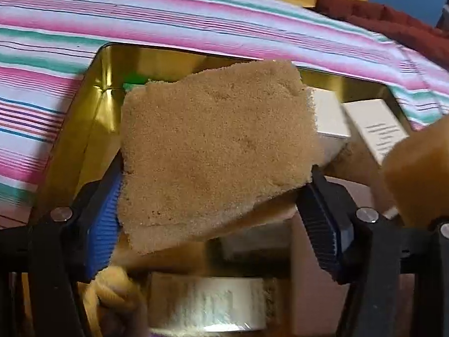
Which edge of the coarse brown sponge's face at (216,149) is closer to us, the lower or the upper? lower
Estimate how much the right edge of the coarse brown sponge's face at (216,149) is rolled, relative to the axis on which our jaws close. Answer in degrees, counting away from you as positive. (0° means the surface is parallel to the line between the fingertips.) 0
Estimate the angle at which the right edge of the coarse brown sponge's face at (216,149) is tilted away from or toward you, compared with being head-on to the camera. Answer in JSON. {"direction": "away", "degrees": 2}
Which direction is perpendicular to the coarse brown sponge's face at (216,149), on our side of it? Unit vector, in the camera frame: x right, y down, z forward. x=0.05, y=-0.43, z=-0.90
